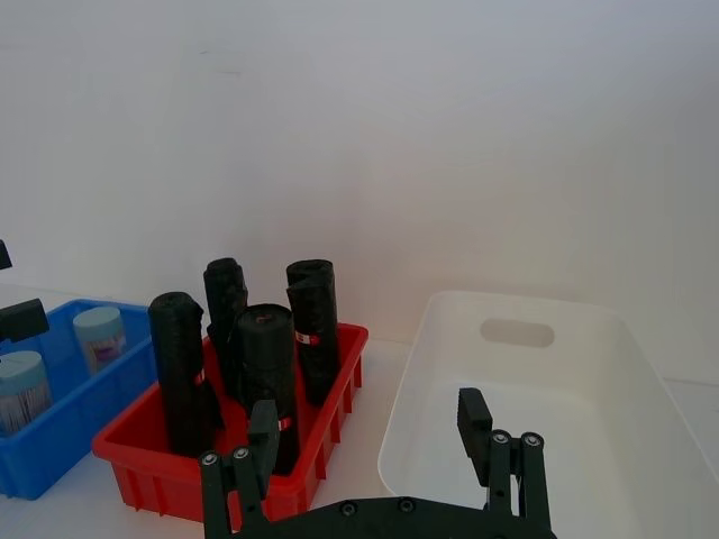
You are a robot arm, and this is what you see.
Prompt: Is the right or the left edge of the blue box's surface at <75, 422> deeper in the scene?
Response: The right edge.

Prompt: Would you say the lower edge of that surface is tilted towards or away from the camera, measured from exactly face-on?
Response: Away from the camera.

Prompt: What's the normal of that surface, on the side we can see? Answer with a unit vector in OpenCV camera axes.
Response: [0.97, 0.15, -0.19]

